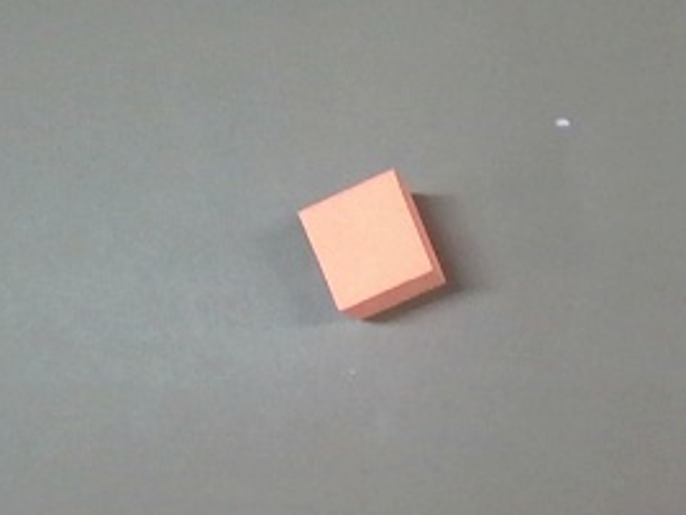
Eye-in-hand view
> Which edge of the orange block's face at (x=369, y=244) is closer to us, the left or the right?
the right edge
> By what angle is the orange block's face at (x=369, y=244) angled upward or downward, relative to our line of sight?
upward by 8°
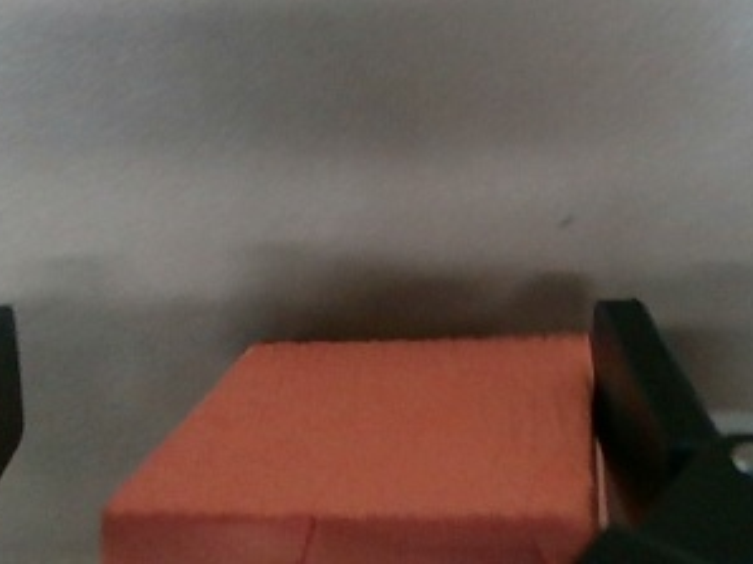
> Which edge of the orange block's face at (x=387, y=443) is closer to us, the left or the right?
the right edge
